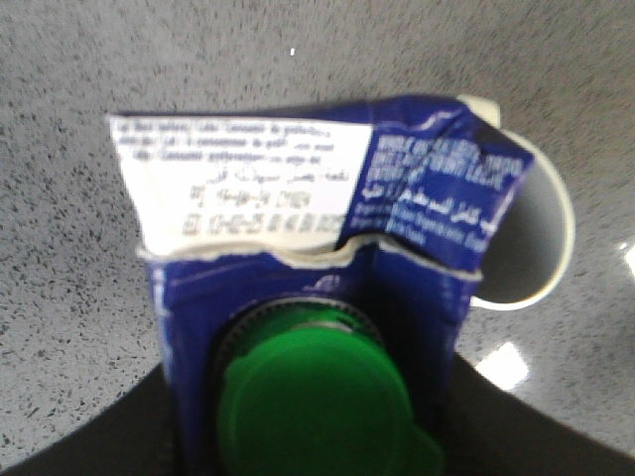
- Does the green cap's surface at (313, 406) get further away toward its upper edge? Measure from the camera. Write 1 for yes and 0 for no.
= 0
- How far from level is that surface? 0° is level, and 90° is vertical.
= 18 degrees
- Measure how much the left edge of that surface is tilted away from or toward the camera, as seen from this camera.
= toward by 7 degrees
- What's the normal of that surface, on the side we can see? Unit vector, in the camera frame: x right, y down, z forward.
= (0.12, 0.15, -0.98)
